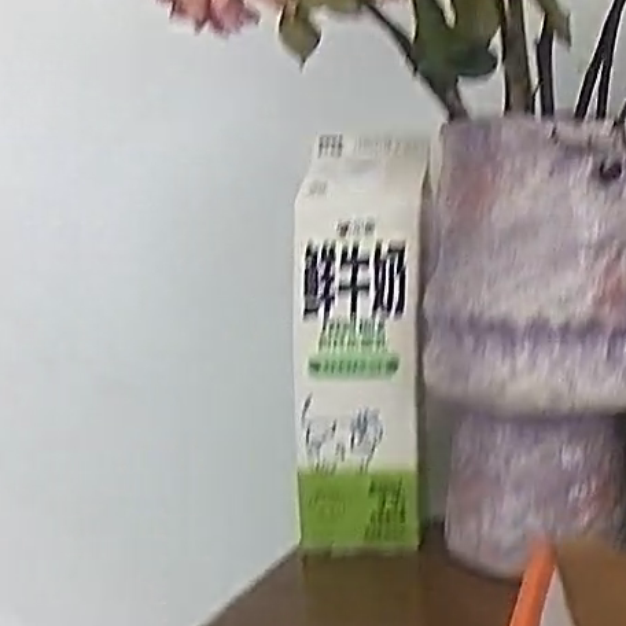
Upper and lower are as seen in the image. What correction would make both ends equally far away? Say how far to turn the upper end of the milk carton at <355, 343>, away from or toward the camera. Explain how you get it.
Ends: upper <359, 135>; lower <365, 552>
Axis, lower to upper (right, down, forward): (-0.04, -0.99, -0.10)
Result: Turn it 8° away from the camera
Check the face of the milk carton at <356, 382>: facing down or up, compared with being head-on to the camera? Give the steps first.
Normal (right, down, forward): (-0.22, 0.12, -0.97)
Result: Down
